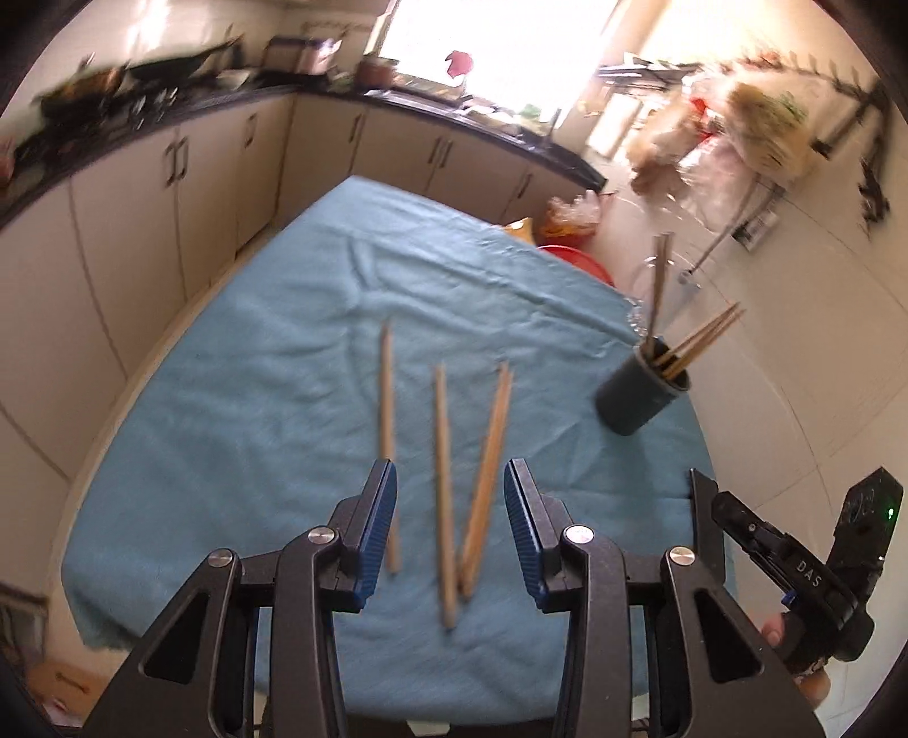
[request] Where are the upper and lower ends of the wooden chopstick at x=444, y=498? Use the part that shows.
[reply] x=439, y=365 and x=449, y=628
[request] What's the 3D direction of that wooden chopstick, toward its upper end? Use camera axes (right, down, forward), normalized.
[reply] [-0.05, -0.74, 0.67]
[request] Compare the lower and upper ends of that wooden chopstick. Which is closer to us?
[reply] the lower end
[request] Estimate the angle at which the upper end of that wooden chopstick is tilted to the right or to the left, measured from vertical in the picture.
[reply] to the left by 2°
